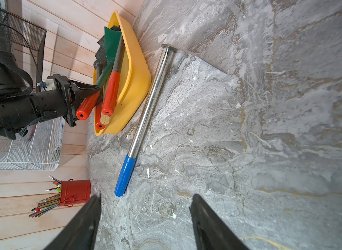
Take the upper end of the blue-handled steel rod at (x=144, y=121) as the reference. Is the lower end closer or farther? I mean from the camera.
Farther
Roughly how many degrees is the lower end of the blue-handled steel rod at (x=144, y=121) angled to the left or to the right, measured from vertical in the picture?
19 deg left
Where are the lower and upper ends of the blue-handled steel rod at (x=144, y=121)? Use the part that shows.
(x=117, y=196) and (x=170, y=45)
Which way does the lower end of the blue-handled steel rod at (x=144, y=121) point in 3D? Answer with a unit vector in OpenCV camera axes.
(-0.39, 0.90, 0.20)
